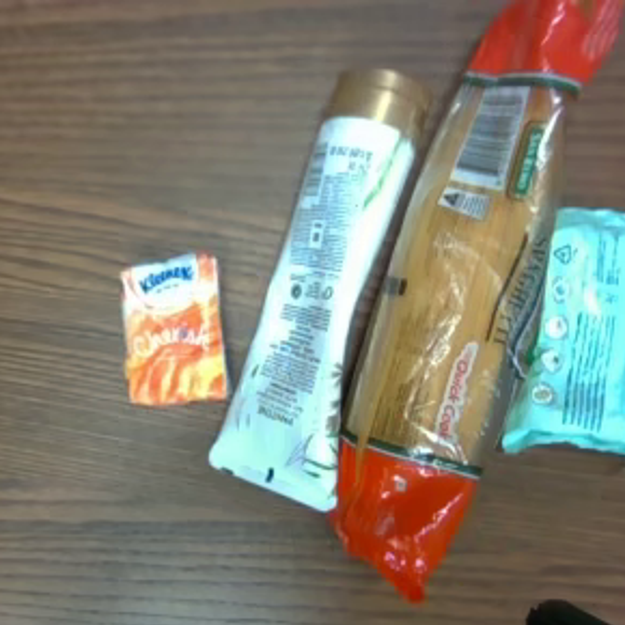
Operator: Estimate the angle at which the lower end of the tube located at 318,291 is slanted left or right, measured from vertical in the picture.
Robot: 17 degrees left
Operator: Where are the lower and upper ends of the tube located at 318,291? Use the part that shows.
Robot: 257,491 and 384,70
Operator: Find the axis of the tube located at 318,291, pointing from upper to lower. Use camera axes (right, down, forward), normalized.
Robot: x=-0.28, y=0.96, z=0.01
